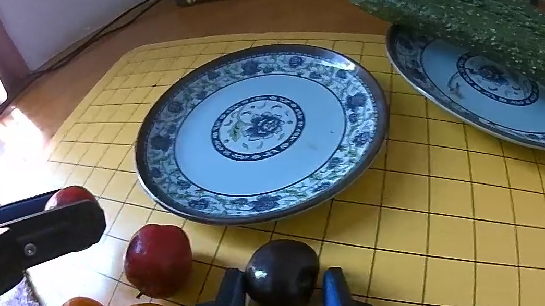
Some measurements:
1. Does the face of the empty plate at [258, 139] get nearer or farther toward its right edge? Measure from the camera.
Nearer
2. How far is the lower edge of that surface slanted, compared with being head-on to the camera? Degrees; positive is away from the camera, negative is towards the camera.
-45
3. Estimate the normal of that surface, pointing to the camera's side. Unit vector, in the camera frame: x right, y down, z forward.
(-0.18, -0.67, -0.72)
